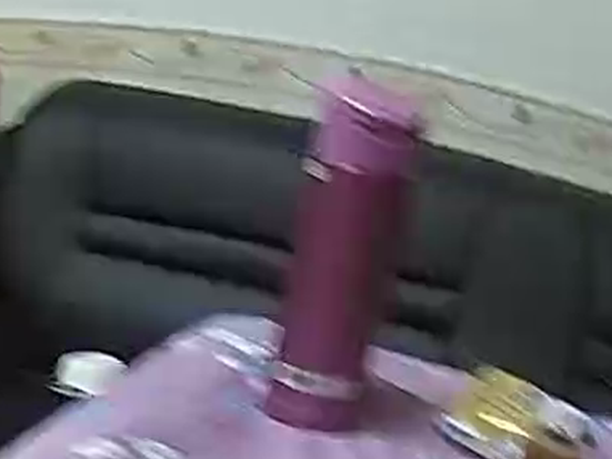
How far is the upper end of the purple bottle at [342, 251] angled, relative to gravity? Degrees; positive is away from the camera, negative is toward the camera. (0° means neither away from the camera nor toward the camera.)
1
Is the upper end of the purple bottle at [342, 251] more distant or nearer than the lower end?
nearer
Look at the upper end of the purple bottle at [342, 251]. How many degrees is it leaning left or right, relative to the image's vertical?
12 deg right
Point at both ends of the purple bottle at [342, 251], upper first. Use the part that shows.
[377, 78] and [305, 426]
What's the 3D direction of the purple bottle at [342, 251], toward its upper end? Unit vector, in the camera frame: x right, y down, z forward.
(0.18, -0.97, -0.17)
